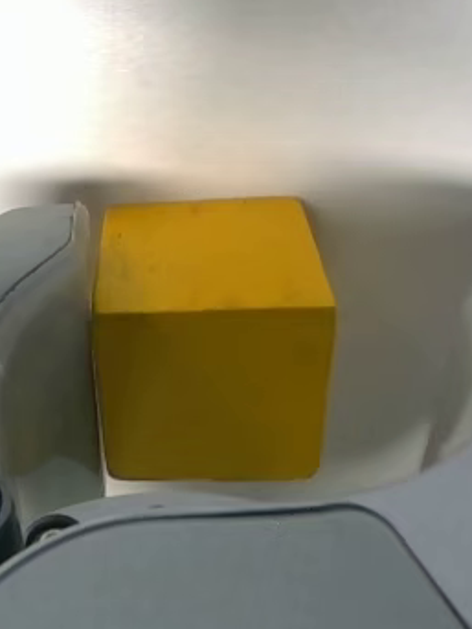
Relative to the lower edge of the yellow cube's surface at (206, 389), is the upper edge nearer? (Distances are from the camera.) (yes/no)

yes

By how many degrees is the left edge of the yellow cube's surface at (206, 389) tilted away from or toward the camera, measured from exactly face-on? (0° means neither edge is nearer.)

6 deg toward

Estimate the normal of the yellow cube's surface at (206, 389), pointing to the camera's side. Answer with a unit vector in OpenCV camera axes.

(0.13, 0.50, -0.86)

